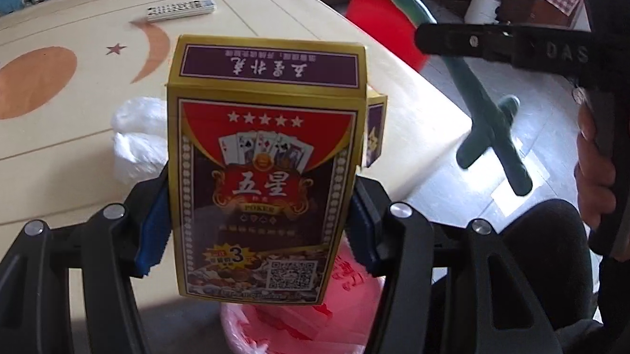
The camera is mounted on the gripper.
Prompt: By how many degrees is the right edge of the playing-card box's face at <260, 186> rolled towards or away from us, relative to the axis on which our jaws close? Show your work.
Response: Normal (right, down, forward): (0.11, 0.44, -0.89)
Line between the fingertips: (0.98, -0.03, 0.20)
Result: 5° towards

